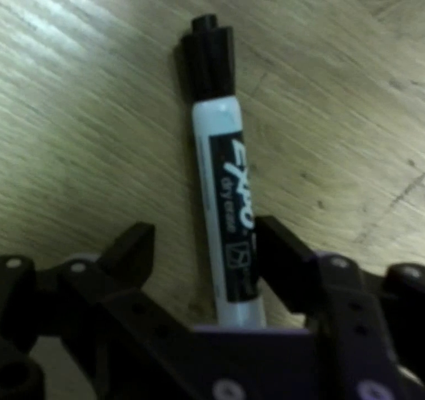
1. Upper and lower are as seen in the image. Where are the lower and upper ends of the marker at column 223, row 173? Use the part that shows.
column 242, row 328 and column 203, row 15
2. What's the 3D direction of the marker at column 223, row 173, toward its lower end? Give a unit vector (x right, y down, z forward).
(0.12, 0.98, 0.15)
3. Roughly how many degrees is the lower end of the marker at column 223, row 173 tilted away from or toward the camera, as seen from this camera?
6 degrees away from the camera.
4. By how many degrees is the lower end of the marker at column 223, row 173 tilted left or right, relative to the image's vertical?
7 degrees right.
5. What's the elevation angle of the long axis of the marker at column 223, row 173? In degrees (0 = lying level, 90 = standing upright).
4 degrees.
